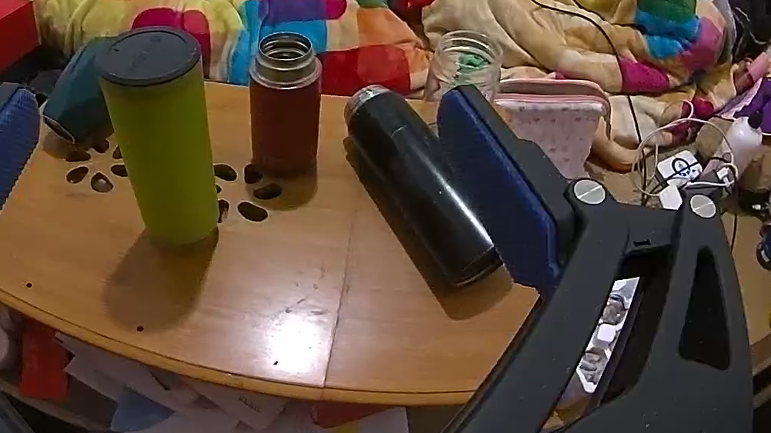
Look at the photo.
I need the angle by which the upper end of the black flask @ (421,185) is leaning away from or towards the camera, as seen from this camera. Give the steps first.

Ends: upper (361,89); lower (477,280)
Axis, lower to upper (right, down, forward): x=-0.40, y=-0.78, z=0.47
Result: 31 deg away.

